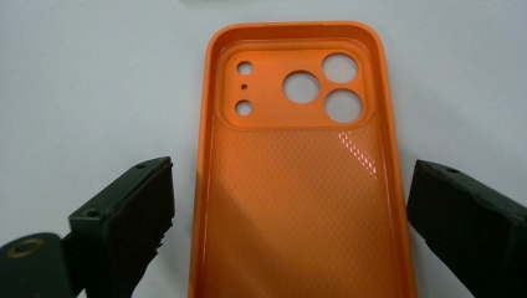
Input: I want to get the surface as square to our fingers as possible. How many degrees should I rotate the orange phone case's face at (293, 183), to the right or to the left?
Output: turn it right by 6°
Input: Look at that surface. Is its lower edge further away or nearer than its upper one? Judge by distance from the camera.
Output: nearer
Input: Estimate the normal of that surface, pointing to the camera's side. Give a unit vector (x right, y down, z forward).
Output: [-0.07, -0.28, -0.96]
